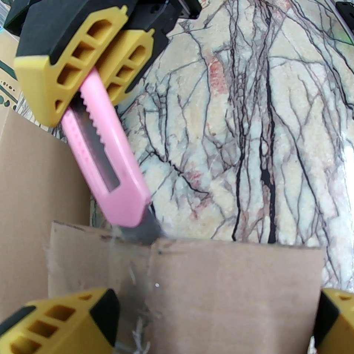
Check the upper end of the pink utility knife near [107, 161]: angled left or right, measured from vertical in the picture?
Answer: left
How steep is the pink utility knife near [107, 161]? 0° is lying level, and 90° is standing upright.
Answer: 15°
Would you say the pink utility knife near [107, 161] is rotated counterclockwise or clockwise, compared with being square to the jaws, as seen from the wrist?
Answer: counterclockwise
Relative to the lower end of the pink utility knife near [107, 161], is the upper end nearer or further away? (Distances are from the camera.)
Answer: further away
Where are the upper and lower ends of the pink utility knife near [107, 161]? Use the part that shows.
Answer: [78, 75] and [146, 246]
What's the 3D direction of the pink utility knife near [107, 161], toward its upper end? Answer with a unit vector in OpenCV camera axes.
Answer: x=-0.44, y=-0.89, z=0.14
